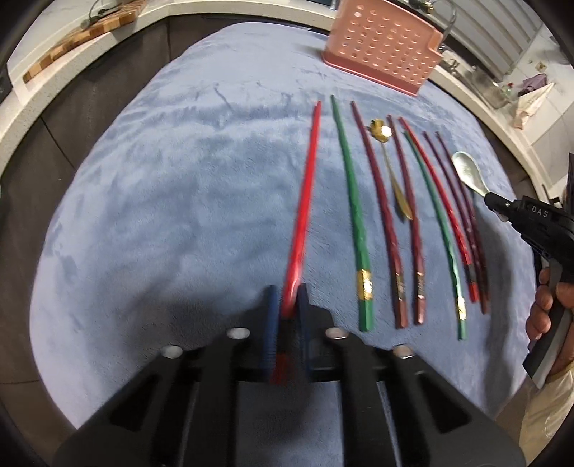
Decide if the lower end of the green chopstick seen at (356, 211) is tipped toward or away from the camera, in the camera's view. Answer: Toward.
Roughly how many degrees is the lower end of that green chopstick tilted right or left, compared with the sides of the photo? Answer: 8° right.
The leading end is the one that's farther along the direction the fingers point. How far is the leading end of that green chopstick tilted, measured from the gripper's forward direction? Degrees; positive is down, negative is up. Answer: -51
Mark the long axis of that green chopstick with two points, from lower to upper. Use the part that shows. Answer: (366, 331) and (331, 95)
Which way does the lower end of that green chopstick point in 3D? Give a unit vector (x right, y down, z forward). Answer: x=-0.01, y=0.92, z=-0.40
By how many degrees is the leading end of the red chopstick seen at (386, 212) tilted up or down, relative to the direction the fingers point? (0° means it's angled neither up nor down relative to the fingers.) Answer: 52° up.
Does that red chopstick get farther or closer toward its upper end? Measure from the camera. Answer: Farther.
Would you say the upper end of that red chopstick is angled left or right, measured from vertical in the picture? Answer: Left.
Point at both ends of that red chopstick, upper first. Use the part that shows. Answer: (351, 101) and (402, 328)
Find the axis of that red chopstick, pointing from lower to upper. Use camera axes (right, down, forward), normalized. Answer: x=-0.01, y=-0.92, z=0.38
